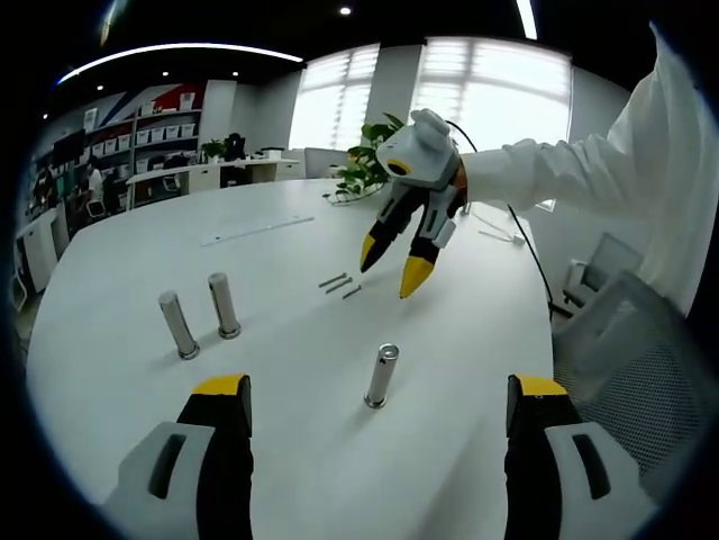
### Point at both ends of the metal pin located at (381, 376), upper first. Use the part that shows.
(391, 343) and (372, 408)

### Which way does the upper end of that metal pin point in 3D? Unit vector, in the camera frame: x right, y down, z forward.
x=0.12, y=-0.88, z=-0.46

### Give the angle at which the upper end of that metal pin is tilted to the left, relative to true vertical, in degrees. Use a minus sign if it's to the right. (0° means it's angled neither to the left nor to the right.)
1

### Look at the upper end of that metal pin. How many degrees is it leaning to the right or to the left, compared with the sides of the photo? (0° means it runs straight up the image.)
Right by 16°

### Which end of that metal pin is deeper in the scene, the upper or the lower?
Lower

